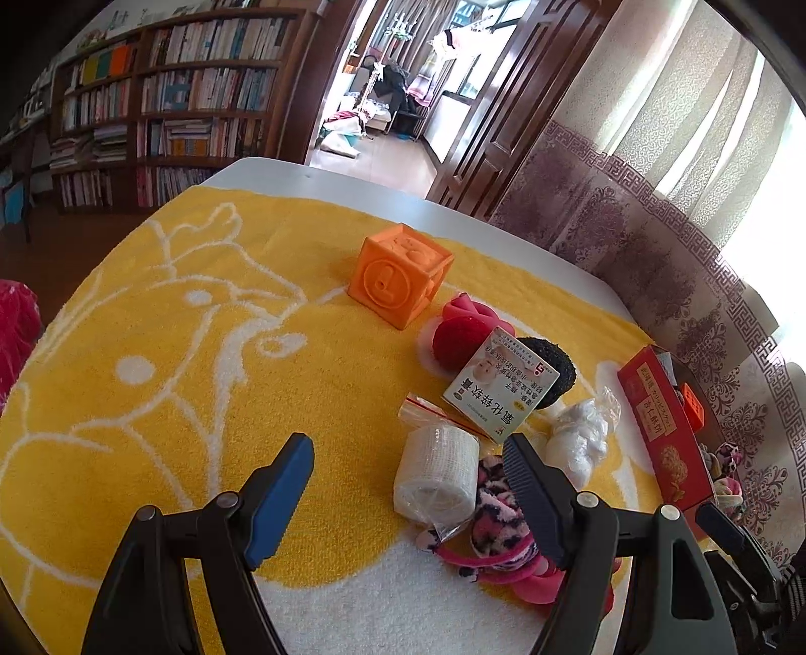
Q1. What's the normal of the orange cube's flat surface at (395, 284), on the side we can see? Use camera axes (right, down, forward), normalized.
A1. x=-0.44, y=0.44, z=-0.78

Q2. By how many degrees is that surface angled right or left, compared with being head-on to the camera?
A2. left by 29 degrees

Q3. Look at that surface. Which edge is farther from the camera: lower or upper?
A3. lower

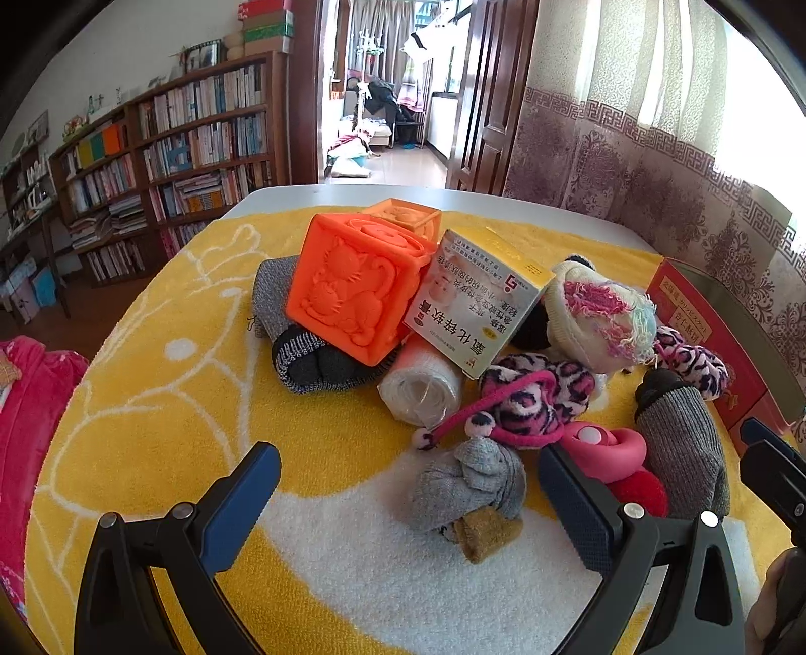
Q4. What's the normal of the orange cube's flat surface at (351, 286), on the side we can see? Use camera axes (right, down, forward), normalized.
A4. x=-0.32, y=0.32, z=-0.89

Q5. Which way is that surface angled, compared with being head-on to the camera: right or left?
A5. left

